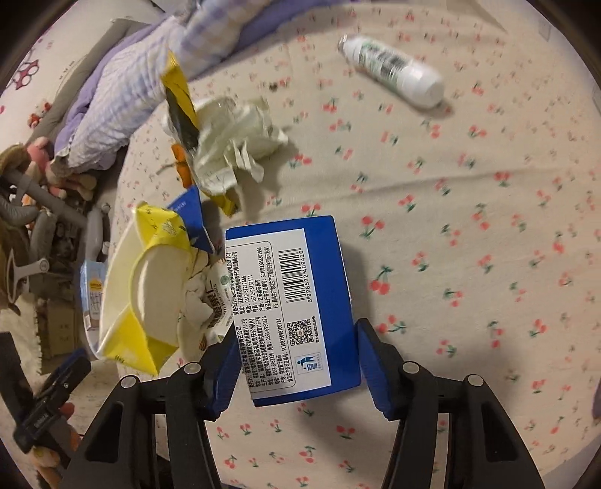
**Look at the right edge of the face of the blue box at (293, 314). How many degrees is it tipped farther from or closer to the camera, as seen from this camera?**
Farther from the camera by 5 deg

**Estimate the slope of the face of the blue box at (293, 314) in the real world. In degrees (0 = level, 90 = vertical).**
27 deg

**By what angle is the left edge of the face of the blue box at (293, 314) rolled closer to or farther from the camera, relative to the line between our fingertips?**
Closer to the camera by 7 deg

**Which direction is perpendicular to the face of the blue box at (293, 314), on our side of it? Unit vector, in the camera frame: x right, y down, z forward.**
x=0.12, y=-0.25, z=-0.96

